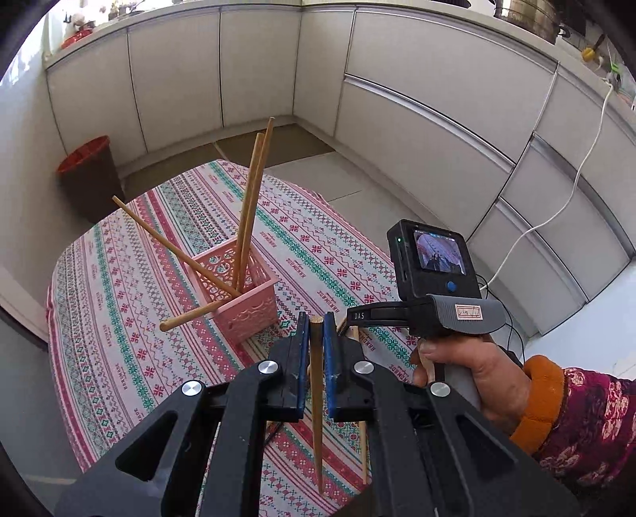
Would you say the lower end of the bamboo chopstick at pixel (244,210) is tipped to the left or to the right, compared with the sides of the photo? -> left
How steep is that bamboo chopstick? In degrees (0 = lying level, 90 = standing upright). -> 52°
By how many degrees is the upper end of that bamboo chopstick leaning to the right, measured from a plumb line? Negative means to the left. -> 21
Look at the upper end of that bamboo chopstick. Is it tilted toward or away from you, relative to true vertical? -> away
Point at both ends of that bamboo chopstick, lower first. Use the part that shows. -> (234,288) and (261,132)
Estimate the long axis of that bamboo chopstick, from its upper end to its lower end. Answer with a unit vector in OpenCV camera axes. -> [-0.22, 0.94, 0.25]
